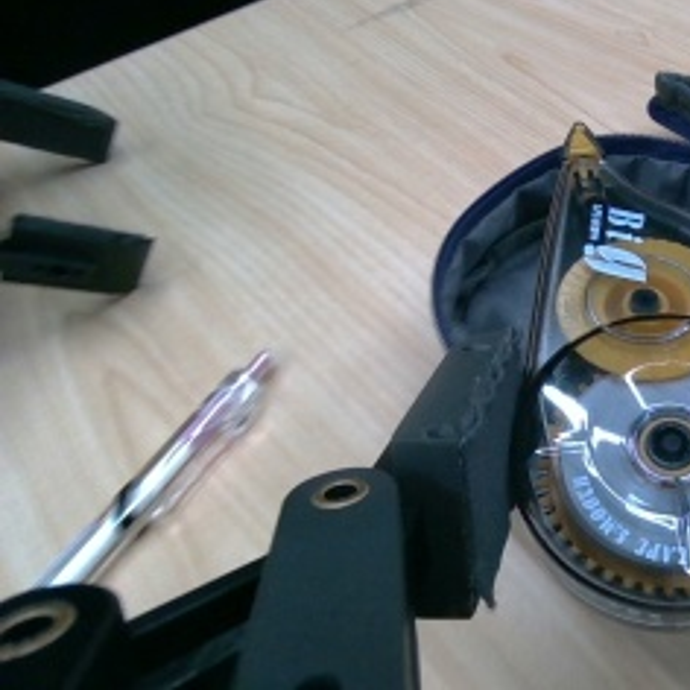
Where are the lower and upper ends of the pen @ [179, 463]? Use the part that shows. [56, 593] and [276, 359]
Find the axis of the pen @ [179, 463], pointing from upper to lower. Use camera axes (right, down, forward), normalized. (-0.60, 0.74, -0.30)
